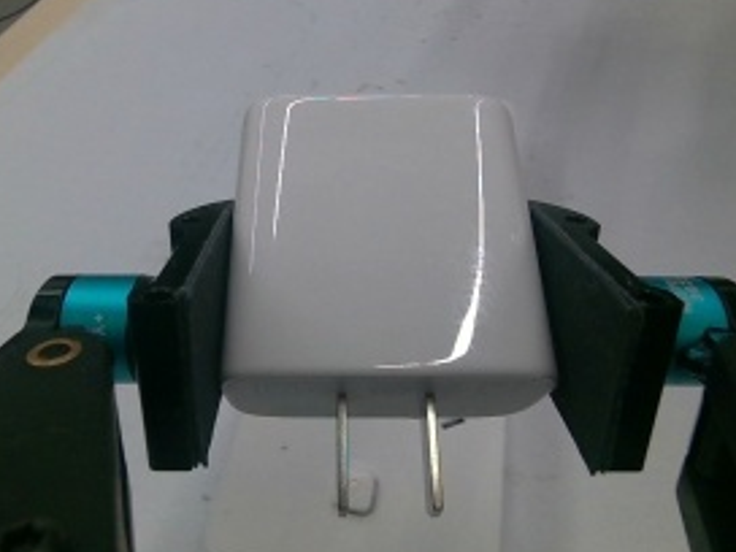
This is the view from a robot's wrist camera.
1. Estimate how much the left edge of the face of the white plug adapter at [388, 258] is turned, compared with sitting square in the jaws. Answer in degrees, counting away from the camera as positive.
2
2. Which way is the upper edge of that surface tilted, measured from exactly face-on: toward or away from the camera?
Away from the camera
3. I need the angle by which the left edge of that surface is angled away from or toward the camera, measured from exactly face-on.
Toward the camera by 4 deg
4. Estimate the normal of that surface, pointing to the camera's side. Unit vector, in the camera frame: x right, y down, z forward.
x=0.03, y=-0.42, z=-0.91
